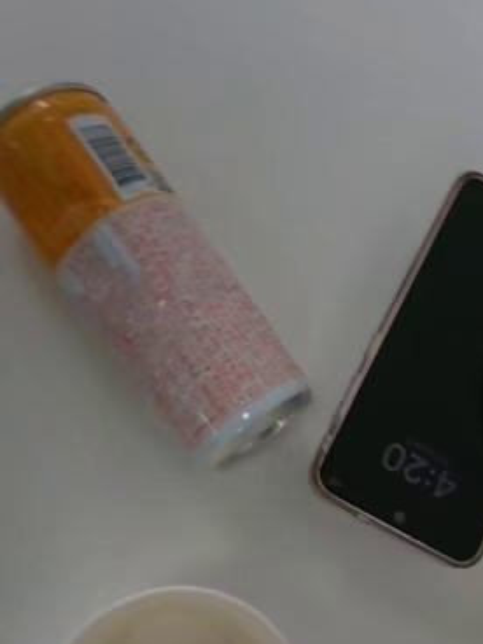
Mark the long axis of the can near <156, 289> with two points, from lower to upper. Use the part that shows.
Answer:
<261, 442> and <22, 94>
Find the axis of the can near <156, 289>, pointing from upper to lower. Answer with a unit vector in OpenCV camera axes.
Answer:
x=0.54, y=0.81, z=-0.23
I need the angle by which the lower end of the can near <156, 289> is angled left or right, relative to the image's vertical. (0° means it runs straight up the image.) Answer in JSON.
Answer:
{"direction": "right", "degrees": 35}
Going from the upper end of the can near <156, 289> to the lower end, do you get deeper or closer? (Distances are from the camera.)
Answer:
closer
